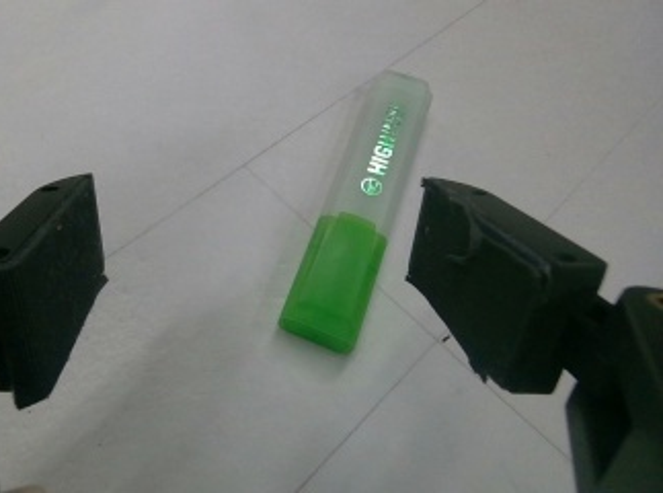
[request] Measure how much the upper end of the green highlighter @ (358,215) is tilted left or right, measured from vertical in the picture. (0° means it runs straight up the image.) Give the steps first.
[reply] Ends: upper (402,74); lower (318,344)
Result: 17° right
